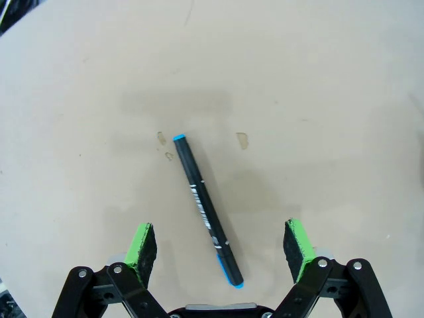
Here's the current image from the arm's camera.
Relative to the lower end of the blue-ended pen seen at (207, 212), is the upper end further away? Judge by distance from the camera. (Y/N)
N
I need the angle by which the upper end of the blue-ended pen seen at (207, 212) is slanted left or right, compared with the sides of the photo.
22° left
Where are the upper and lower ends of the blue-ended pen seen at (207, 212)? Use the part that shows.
(178, 135) and (239, 288)
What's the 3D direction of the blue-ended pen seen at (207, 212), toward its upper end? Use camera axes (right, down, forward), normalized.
(-0.34, -0.93, -0.12)
